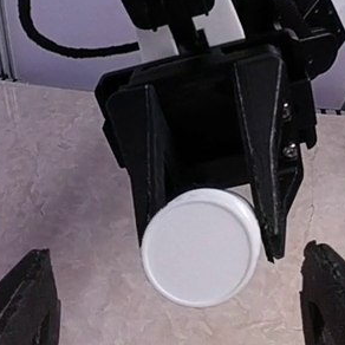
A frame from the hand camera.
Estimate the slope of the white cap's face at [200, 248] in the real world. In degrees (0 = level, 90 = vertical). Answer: 52°
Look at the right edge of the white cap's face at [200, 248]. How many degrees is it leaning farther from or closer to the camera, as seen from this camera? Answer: 7° closer to the camera
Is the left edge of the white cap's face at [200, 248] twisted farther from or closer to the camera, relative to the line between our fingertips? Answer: farther from the camera
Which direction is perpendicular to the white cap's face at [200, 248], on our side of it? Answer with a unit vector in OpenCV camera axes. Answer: x=-0.19, y=0.02, z=-0.98
